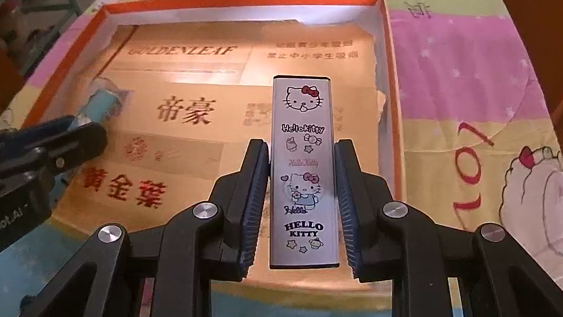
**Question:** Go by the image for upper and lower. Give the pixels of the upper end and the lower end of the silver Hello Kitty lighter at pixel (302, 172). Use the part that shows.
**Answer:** (299, 74) and (305, 269)

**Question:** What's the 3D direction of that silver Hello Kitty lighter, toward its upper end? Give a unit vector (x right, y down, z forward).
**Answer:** (0.00, -0.96, 0.29)

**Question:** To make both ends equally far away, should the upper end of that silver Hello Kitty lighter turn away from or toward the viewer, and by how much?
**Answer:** turn it 16 degrees toward the viewer

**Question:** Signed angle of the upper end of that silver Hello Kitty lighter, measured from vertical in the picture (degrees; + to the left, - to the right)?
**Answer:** 2

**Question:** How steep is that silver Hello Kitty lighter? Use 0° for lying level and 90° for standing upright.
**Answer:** 11 degrees

